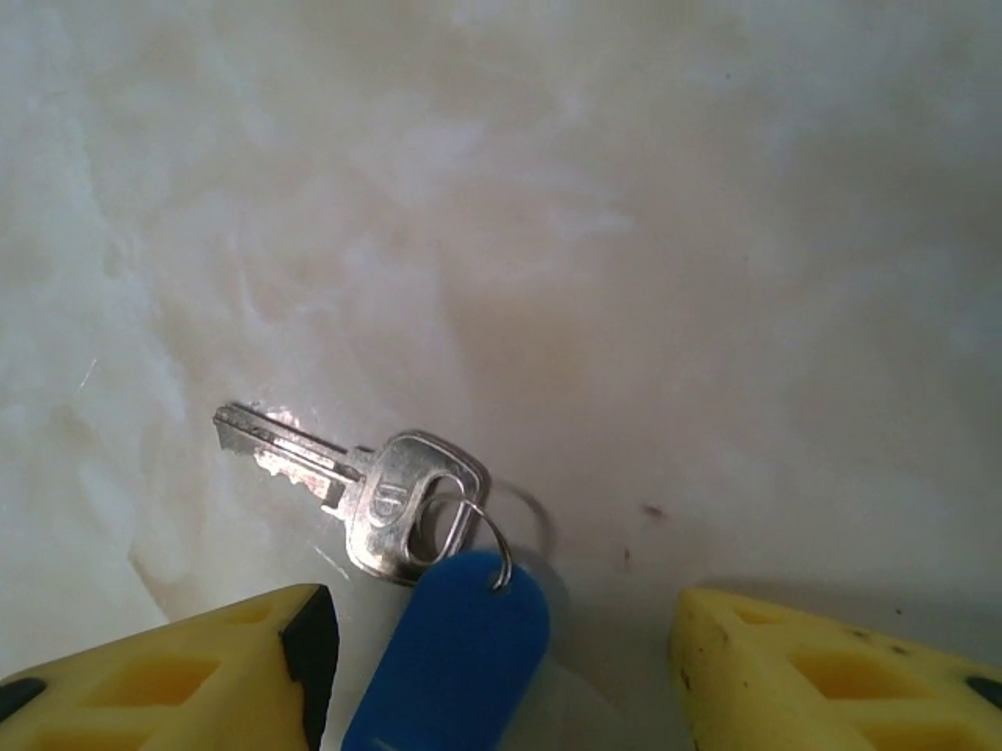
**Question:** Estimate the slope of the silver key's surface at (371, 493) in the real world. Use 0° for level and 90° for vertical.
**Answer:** 2°

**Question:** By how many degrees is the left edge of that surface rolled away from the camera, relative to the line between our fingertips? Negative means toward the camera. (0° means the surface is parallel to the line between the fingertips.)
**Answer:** 11

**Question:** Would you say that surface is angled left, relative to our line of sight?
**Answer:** yes

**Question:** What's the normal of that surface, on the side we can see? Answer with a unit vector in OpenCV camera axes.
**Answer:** [-0.19, -0.15, -0.97]

